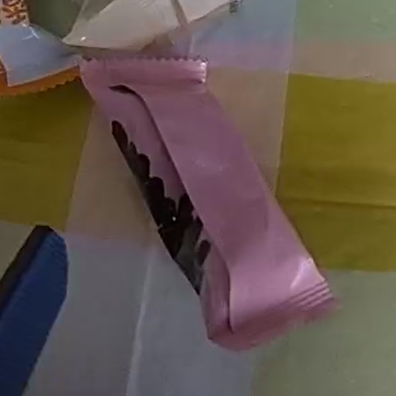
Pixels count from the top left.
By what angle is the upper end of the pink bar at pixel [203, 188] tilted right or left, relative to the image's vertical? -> 28 deg left
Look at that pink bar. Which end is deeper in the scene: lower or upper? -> the upper end
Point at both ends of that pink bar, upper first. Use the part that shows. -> [126, 38] and [284, 336]
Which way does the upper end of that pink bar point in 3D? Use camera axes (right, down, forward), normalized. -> [-0.43, -0.84, 0.33]
